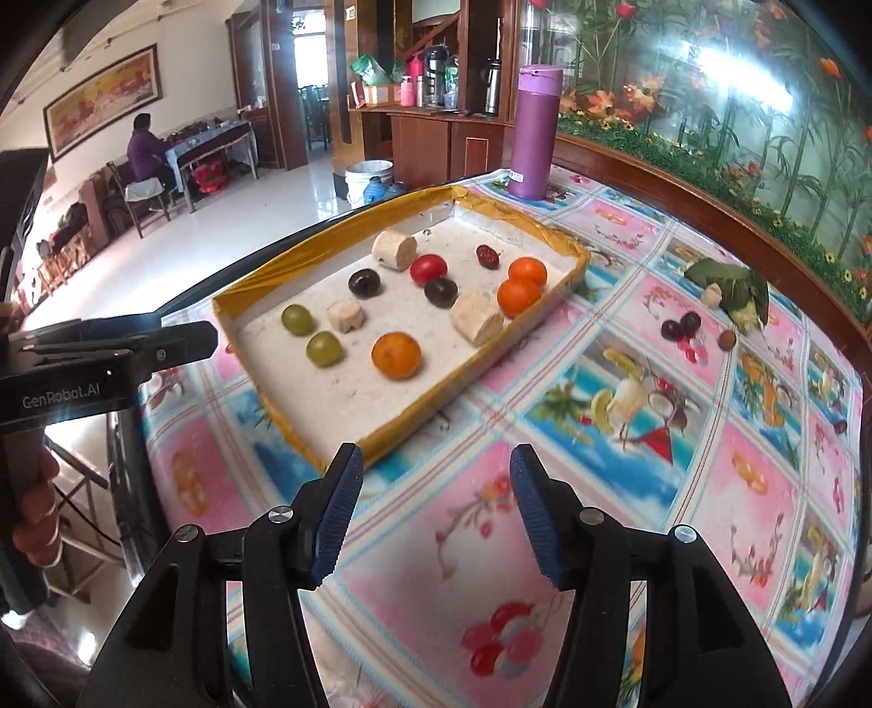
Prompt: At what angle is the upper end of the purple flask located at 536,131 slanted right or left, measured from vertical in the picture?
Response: 7 degrees right

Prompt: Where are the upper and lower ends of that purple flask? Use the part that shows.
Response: 542,63 and 526,200

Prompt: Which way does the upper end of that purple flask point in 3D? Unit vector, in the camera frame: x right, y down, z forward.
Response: [0.01, -0.68, -0.73]

